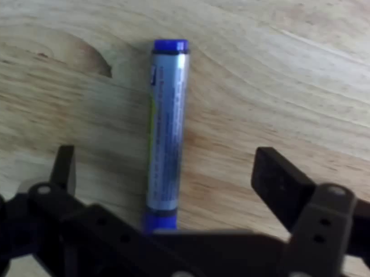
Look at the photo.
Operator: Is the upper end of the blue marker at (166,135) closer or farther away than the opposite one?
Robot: closer
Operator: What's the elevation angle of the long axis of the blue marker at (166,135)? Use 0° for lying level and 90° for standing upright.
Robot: 0°
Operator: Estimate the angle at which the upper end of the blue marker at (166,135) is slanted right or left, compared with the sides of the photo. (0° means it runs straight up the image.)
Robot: right by 2°
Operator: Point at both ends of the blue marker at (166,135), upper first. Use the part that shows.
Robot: (170,39) and (162,234)
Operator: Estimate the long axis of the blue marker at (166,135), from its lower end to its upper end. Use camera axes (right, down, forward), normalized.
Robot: (0.06, -0.96, -0.29)
